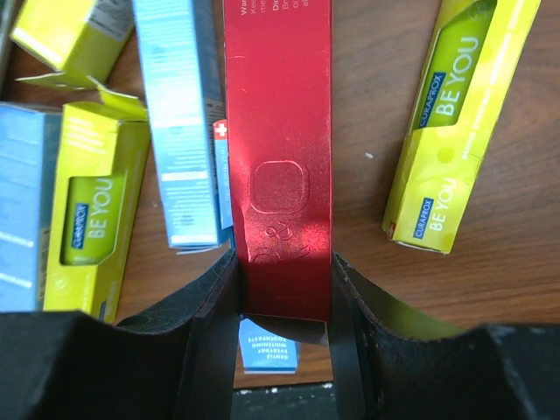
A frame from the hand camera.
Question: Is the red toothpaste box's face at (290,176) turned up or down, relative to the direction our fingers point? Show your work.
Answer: Normal (right, down, forward): [-0.20, 0.15, -0.97]
Fingers: [0.01, -0.76, 0.65]
Result: up

